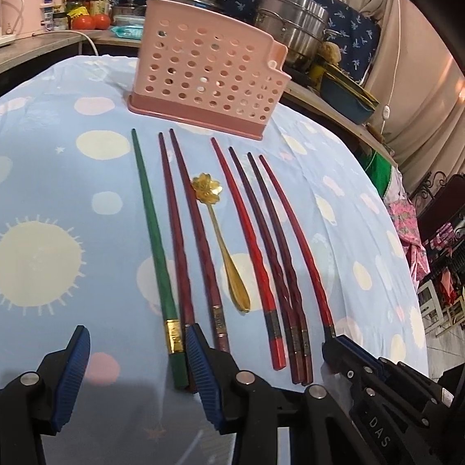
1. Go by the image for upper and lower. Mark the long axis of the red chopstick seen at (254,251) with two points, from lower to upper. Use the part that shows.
(280,369) and (212,138)
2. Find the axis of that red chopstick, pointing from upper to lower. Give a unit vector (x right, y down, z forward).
[0.23, 0.80, -0.55]
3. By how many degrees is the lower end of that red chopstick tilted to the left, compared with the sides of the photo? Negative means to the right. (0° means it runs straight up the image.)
-16
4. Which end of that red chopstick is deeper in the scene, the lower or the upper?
Upper
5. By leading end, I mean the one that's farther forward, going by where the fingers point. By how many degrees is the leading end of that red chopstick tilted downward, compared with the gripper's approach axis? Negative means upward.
-45
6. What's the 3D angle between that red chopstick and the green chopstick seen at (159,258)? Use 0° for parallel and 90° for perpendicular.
5 degrees
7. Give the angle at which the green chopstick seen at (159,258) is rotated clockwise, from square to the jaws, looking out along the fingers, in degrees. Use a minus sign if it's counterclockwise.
-9
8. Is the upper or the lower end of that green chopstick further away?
Upper
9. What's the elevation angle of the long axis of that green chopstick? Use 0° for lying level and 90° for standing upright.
1 degree
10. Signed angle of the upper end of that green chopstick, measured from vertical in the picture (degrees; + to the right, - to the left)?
-11
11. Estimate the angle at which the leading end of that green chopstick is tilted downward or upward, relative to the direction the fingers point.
Up by 45 degrees
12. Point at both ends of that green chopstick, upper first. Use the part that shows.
(132,128) and (181,389)
